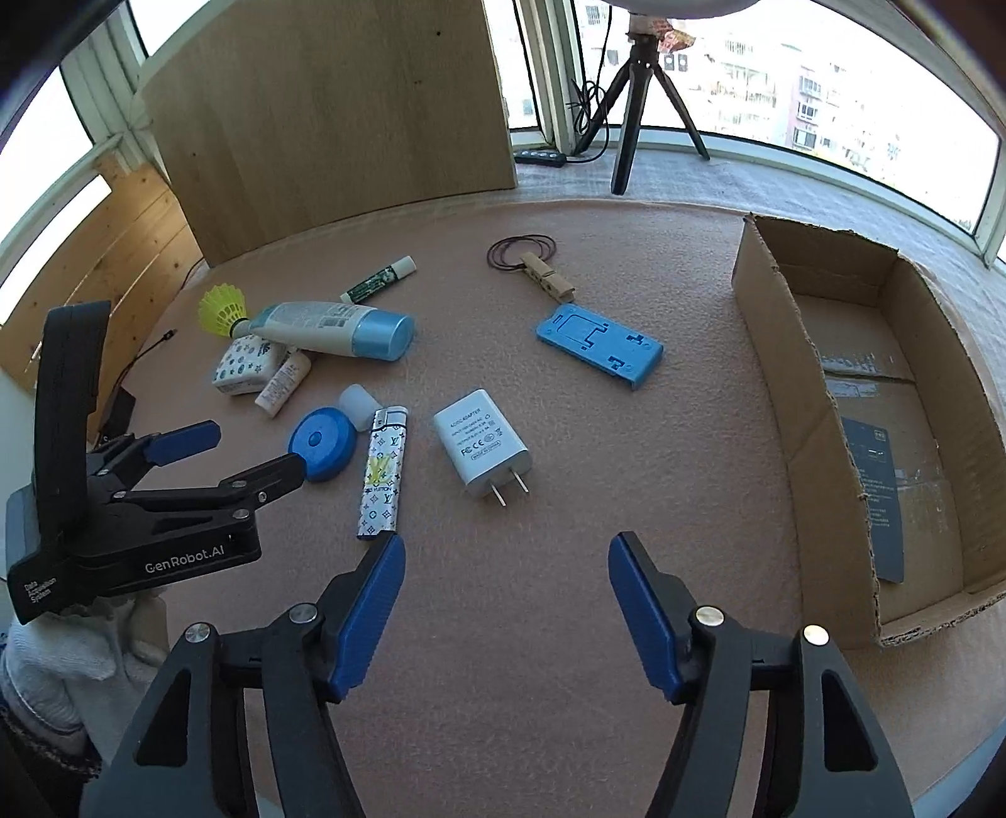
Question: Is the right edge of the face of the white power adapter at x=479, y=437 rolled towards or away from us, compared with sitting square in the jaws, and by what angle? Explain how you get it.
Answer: Normal (right, down, forward): [-0.19, -0.55, -0.81]
Line between the fingertips: [1.00, 0.00, 0.00]
Result: 11° towards

